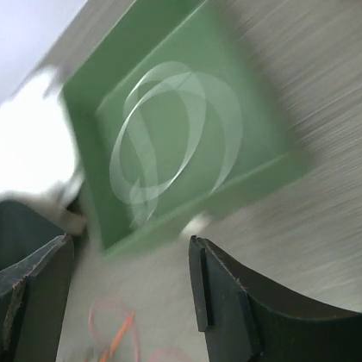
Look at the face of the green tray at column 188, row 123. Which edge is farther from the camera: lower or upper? Upper
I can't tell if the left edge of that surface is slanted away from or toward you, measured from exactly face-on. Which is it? Away
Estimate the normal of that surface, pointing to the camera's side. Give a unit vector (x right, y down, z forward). [-0.56, -0.10, -0.82]
